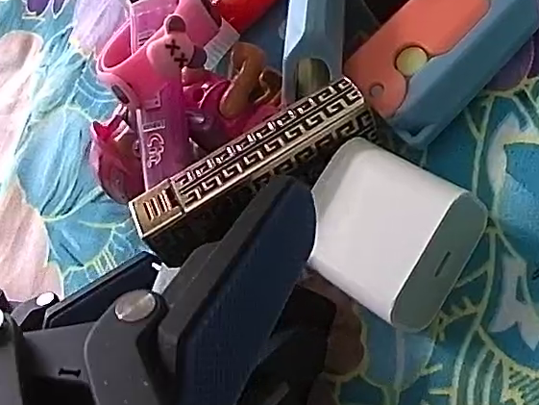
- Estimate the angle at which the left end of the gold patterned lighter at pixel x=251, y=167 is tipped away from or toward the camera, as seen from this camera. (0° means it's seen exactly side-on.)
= Away by 2°
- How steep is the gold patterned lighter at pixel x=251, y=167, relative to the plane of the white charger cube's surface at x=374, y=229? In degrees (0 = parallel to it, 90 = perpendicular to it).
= 15°
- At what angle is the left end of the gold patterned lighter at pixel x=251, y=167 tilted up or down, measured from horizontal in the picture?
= Down by 34°
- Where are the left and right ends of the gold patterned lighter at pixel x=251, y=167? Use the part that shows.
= x=142, y=240 and x=361, y=93
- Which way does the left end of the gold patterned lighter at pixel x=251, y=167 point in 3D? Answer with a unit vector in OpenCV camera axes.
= x=-0.82, y=0.56, z=0.04
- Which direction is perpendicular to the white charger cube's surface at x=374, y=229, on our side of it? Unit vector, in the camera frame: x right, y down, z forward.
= x=-0.59, y=-0.34, z=-0.74
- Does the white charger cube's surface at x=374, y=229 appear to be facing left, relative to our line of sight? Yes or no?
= Yes
